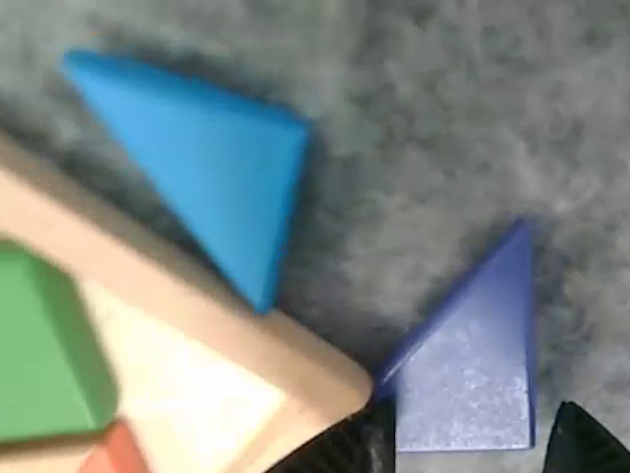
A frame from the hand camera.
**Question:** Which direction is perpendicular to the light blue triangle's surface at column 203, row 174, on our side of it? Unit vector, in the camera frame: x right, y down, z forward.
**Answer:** (-0.08, 0.41, -0.91)

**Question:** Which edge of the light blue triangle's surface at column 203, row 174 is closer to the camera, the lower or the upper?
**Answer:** The upper edge.

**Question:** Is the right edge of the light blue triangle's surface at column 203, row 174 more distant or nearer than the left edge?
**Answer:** Nearer.

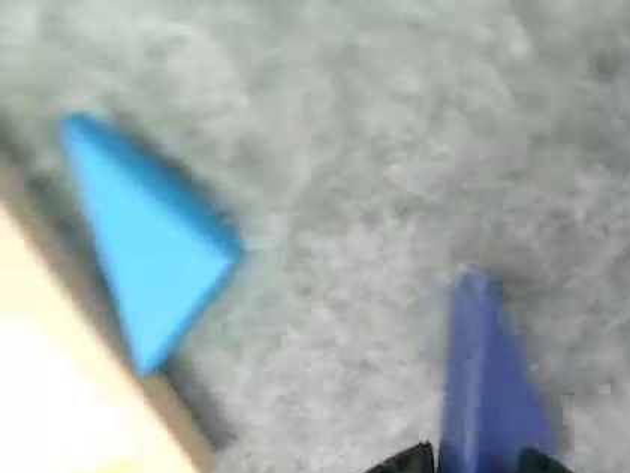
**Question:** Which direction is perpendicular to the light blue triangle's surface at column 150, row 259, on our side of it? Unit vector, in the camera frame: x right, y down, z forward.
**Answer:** (-0.26, 0.29, -0.92)

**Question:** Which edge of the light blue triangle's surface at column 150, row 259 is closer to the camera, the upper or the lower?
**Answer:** The upper edge.

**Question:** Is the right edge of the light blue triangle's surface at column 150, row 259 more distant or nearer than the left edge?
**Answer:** Nearer.

